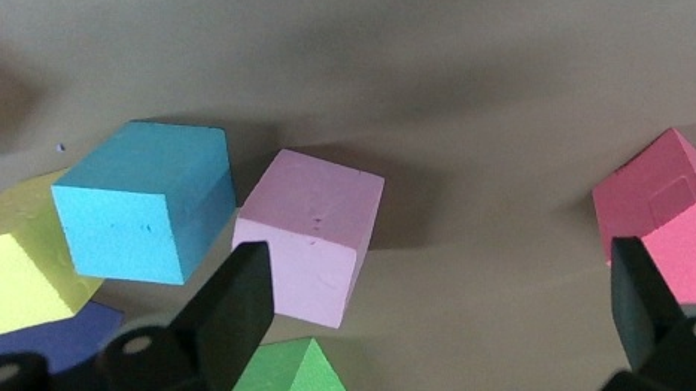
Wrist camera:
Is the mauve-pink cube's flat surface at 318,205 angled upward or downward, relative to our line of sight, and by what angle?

46 deg up

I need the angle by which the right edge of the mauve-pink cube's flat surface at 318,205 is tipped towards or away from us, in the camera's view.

11 deg away

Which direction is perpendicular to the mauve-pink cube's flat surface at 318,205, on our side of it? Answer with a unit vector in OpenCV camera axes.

[0.16, -0.73, -0.67]

